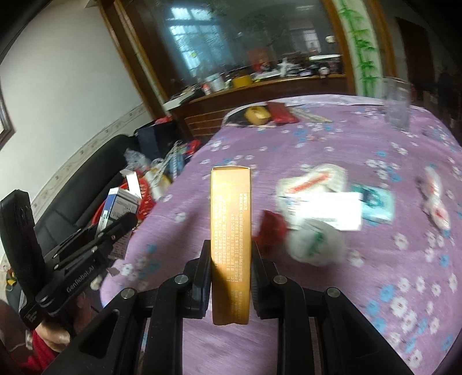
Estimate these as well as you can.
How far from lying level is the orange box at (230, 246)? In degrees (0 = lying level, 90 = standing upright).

36 degrees.

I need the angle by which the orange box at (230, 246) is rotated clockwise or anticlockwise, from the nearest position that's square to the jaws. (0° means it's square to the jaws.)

Anticlockwise by 1 degree.

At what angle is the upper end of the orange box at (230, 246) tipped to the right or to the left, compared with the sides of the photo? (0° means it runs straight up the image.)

Left by 1 degree.

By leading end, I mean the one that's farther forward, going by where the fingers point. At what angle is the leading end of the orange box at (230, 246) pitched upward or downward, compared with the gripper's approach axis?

Up by 67 degrees.

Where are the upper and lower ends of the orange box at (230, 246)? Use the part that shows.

(228, 166) and (232, 325)

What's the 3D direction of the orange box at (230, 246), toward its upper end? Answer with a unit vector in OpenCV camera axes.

x=-0.02, y=-0.98, z=0.21

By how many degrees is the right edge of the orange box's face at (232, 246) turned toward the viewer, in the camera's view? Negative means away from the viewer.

3

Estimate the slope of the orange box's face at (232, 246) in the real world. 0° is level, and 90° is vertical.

40 degrees.

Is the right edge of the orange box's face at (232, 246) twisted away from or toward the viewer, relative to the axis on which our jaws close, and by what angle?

Toward by 5 degrees.

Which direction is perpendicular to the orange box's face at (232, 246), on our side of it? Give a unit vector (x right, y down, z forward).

x=-0.07, y=-0.21, z=-0.98

